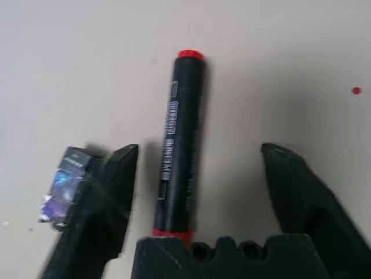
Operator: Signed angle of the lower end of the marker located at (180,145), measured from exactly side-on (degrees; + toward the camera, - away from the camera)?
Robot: 8
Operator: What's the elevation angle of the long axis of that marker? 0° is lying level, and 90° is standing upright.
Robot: 0 degrees.
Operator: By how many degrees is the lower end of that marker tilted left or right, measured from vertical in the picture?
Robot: 7 degrees left.
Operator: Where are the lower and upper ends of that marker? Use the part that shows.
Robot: (169,243) and (192,50)
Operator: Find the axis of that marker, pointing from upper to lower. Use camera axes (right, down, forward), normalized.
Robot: x=-0.11, y=0.98, z=-0.14
